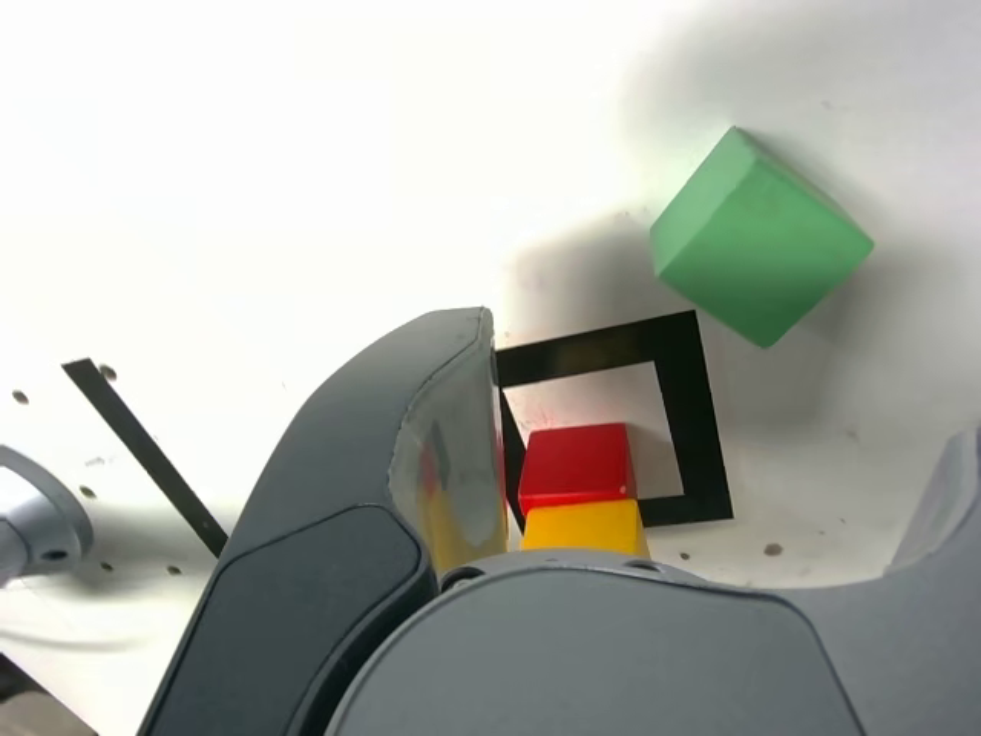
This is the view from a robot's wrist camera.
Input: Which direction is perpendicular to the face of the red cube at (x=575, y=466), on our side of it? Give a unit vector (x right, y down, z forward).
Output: x=-0.24, y=-0.84, z=-0.49
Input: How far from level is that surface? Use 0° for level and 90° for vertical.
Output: 89 deg
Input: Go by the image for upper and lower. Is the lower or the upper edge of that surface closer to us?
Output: Lower
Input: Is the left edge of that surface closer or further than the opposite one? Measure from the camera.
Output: Further
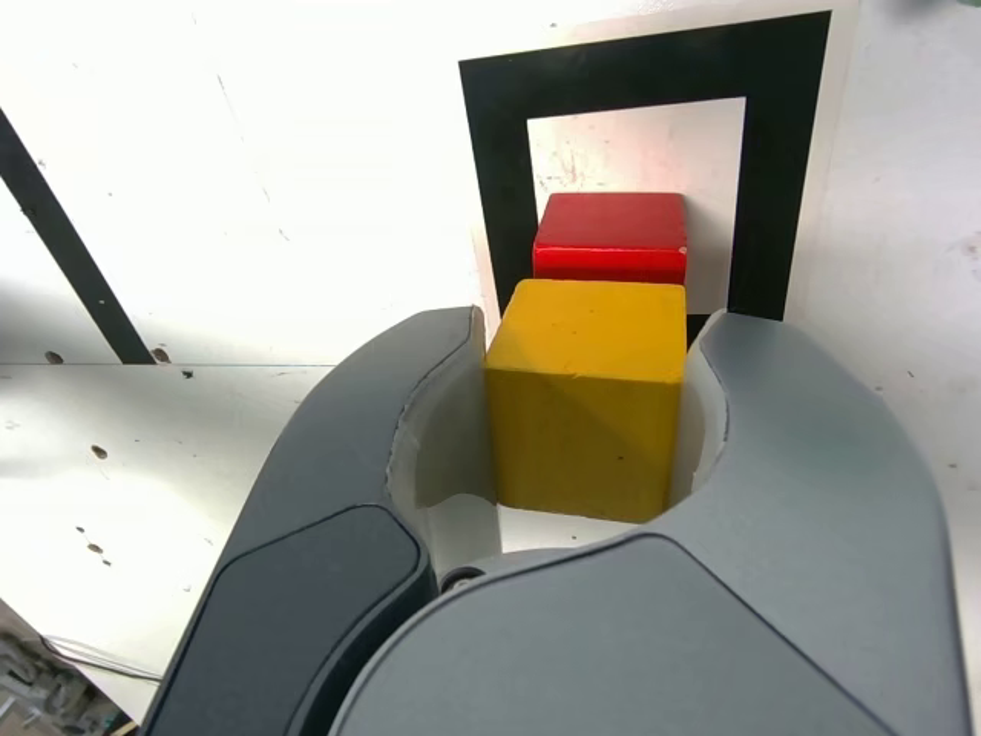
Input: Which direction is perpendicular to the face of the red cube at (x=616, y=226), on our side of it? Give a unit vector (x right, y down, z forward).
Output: x=-0.07, y=-0.80, z=-0.60
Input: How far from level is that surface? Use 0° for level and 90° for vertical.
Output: 90 deg
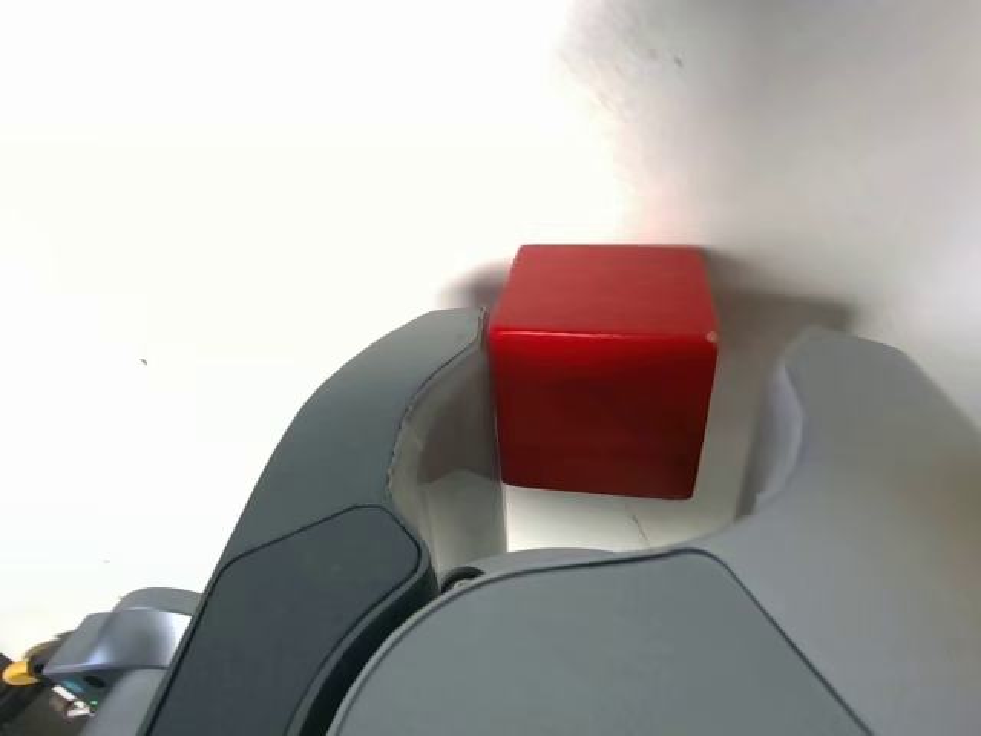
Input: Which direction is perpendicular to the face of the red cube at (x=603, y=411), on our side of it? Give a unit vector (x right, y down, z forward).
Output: x=-0.23, y=0.49, z=-0.84
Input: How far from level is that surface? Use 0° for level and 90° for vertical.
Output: 5 deg
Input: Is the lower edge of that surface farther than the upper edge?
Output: Yes
